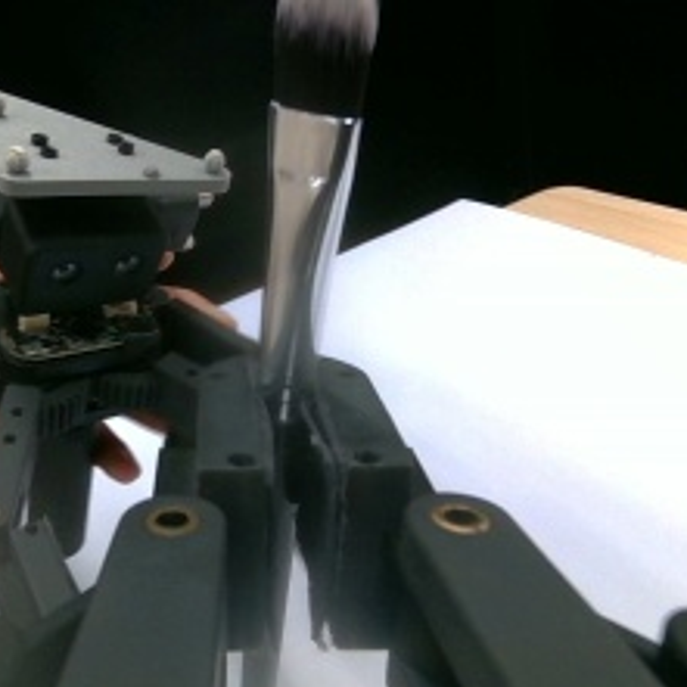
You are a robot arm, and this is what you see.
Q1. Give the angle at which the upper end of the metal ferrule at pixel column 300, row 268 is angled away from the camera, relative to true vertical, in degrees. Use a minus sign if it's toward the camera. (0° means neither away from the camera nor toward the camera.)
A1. -3

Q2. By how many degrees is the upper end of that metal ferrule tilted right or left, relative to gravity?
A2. 18° right

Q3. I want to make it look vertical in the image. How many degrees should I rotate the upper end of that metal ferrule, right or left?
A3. turn it 6° left

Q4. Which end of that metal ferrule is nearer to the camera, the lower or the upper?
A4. upper

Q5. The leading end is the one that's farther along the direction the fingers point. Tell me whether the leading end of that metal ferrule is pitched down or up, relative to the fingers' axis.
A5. down

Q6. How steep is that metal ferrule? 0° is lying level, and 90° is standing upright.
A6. 71°

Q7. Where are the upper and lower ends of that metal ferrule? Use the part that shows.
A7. column 318, row 107 and column 284, row 418

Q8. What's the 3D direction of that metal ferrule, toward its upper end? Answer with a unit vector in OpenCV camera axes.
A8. x=0.13, y=-0.85, z=-0.51

